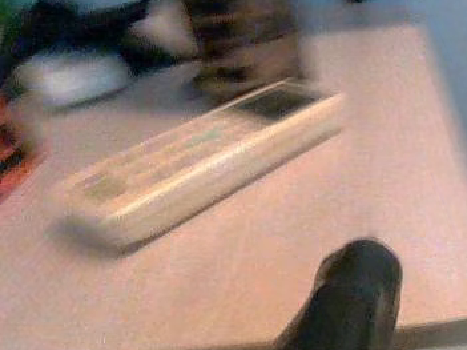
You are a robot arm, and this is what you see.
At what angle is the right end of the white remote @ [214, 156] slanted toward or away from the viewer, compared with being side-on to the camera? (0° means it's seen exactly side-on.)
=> 31 deg away.
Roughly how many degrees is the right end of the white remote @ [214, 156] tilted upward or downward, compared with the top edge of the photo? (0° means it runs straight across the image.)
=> 28 deg up.
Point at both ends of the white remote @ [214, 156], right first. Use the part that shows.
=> [339, 91] and [71, 231]
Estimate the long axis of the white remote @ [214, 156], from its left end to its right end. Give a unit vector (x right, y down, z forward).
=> (0.75, -0.45, 0.49)
